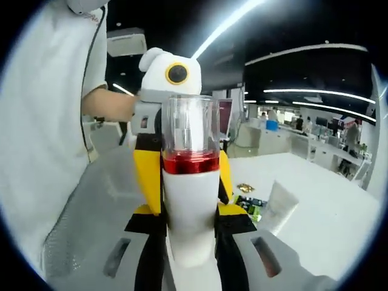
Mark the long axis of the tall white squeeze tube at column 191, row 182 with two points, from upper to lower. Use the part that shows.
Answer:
column 189, row 95 and column 194, row 266
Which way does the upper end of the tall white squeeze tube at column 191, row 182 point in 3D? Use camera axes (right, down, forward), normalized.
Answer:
x=-0.02, y=-0.99, z=-0.12
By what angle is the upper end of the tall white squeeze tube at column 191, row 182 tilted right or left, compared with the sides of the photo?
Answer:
left by 2°
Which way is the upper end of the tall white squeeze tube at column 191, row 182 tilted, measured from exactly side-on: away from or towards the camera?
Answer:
towards
